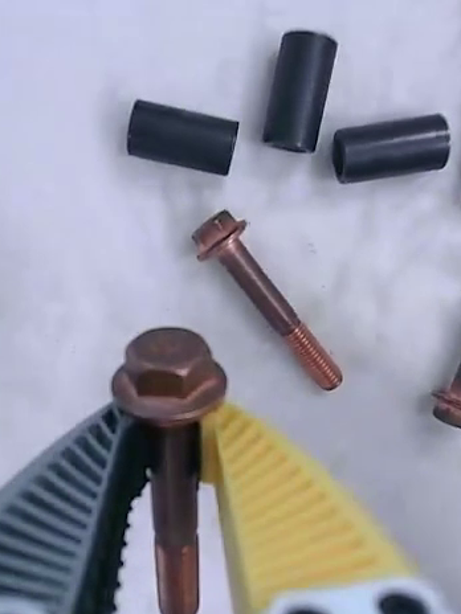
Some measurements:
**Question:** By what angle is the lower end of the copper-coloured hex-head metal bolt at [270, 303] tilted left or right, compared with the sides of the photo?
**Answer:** 38° right

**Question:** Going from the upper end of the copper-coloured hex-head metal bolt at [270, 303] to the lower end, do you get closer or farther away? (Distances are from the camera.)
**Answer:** Farther away

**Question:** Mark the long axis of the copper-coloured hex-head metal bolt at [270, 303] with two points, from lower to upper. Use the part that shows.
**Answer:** [335, 387] and [206, 220]

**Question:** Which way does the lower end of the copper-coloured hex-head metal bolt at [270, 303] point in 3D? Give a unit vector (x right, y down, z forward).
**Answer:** (0.60, 0.75, 0.28)

